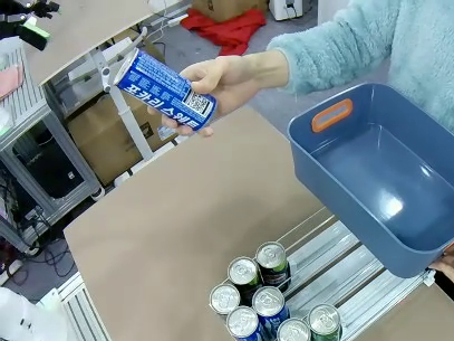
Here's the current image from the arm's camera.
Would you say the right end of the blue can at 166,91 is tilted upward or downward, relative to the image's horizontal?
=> Downward.
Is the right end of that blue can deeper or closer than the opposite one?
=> Deeper.
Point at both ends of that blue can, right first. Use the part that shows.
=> 209,120 and 123,63
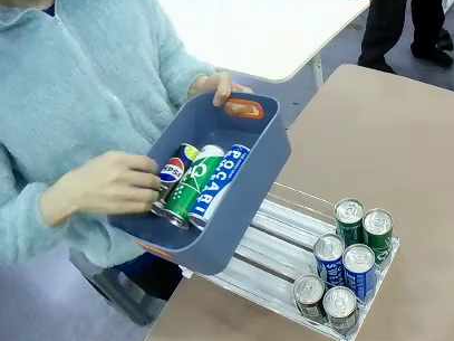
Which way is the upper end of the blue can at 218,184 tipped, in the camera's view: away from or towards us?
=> Away from us.
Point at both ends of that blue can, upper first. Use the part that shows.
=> 243,145 and 193,224
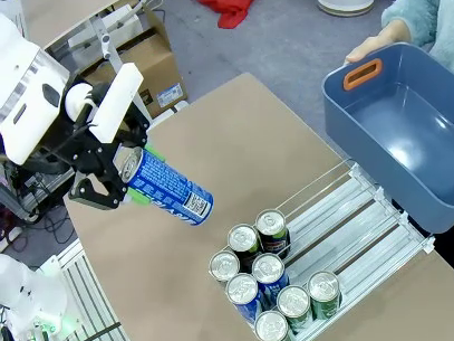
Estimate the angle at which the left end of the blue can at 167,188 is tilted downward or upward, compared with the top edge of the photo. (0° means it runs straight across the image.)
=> 32° upward.
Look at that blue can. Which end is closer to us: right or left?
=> The left end.
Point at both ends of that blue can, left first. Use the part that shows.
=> 125,161 and 209,214
